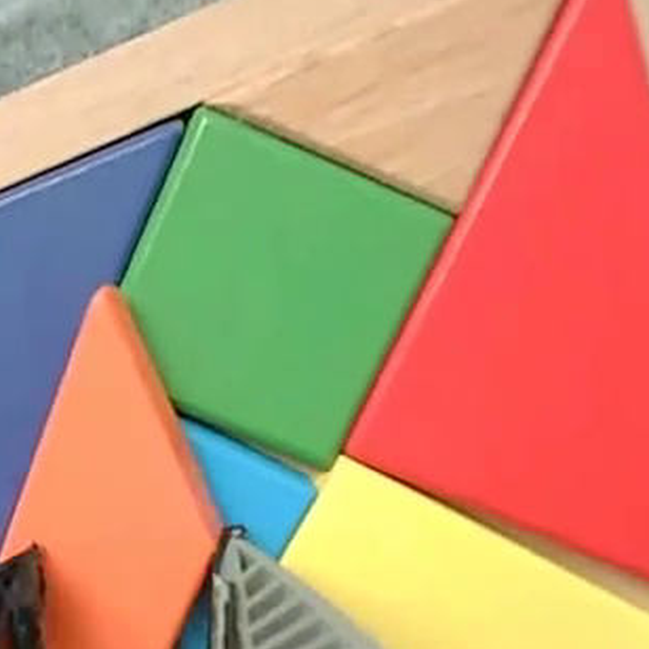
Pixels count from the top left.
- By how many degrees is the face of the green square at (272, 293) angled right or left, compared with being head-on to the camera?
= 9 degrees right
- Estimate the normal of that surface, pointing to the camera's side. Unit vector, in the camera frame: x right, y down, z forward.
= (0.20, 0.11, -0.97)
